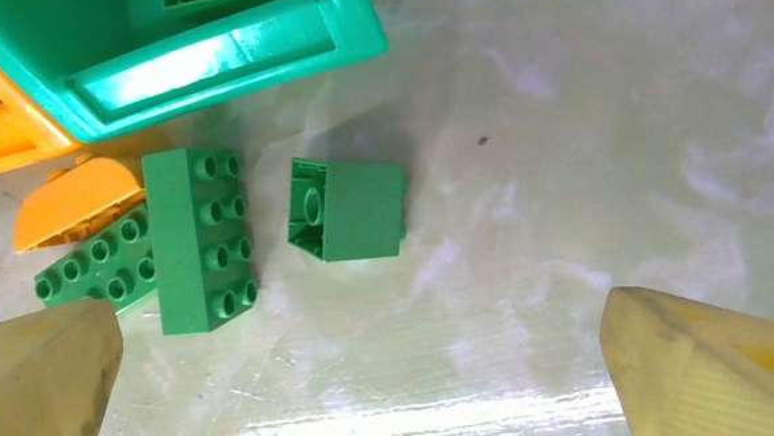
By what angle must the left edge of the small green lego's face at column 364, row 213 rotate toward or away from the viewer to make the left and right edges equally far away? turn it 28 degrees away from the viewer
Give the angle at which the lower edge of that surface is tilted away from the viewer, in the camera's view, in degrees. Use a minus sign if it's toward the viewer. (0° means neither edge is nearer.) 5
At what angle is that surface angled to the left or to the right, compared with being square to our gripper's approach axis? 31 degrees to the right
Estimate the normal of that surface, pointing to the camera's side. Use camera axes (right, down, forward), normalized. x=0.51, y=0.08, z=-0.86
